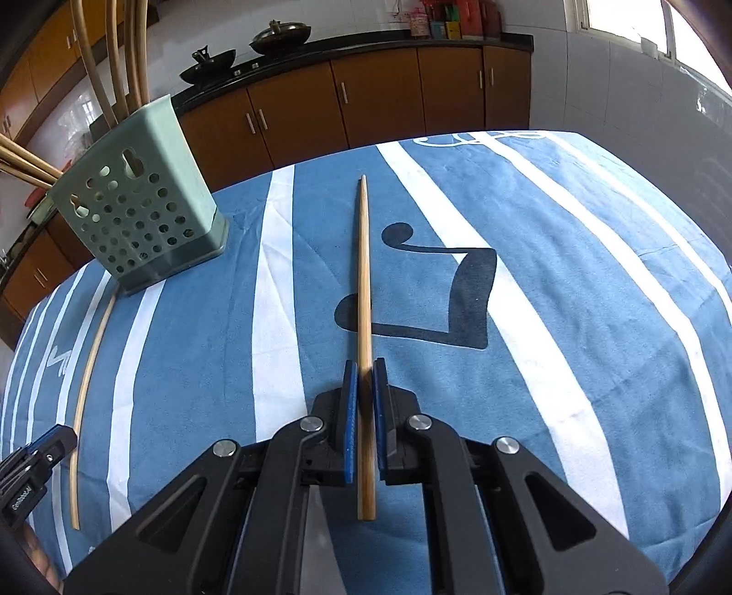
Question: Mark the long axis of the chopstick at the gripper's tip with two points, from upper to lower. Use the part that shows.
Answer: (363, 175) and (367, 520)

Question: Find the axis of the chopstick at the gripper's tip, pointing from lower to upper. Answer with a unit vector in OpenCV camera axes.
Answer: (-0.01, -0.76, 0.65)

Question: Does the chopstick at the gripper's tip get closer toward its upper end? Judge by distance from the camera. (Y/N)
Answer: N

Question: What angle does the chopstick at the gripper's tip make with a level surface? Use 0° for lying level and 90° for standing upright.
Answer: 1°

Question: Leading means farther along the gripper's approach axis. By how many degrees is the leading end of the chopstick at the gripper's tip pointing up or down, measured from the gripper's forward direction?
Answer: Up by 34°

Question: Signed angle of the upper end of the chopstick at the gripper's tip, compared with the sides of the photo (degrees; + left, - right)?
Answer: 1

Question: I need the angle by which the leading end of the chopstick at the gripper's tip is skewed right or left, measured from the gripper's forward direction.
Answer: Left by 1°

